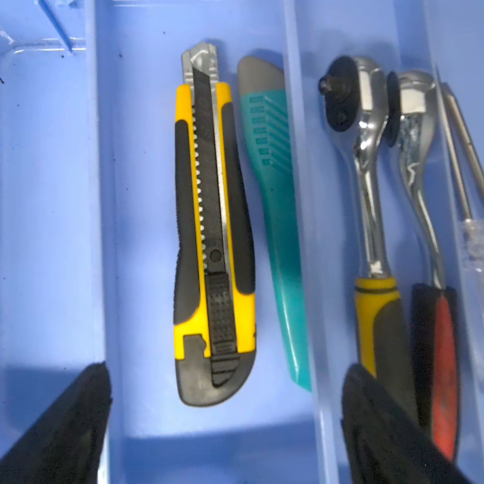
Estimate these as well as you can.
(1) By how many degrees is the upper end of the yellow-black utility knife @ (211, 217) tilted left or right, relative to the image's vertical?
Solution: left by 4°
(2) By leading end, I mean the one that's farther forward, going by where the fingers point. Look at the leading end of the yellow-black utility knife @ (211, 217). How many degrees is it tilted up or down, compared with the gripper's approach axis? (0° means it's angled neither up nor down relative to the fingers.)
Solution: up by 54°
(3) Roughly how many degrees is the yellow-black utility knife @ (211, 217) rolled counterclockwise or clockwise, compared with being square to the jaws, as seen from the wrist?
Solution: counterclockwise by 6°
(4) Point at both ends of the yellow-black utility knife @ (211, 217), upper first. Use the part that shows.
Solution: (198, 42) and (224, 404)
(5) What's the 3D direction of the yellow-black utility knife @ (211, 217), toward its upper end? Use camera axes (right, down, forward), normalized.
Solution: [-0.09, -1.00, 0.01]
